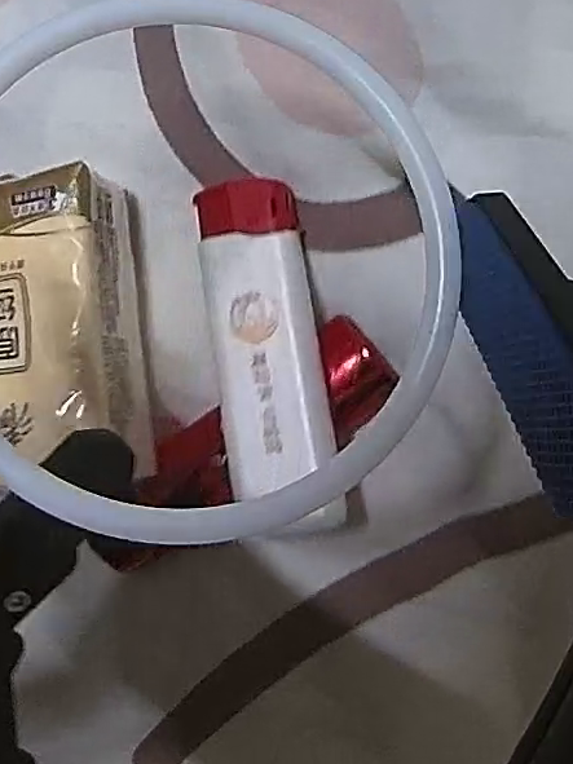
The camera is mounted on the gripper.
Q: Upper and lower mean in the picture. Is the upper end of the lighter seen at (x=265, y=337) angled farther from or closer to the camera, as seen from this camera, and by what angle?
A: farther by 12 deg
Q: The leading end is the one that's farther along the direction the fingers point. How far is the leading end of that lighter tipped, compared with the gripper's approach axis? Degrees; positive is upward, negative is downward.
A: 38
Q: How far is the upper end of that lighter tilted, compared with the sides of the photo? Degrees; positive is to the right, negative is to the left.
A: -8
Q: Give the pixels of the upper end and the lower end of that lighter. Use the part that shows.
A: (x=242, y=175) and (x=286, y=496)
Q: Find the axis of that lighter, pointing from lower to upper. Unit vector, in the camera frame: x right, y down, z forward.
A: x=-0.14, y=-0.98, z=0.13
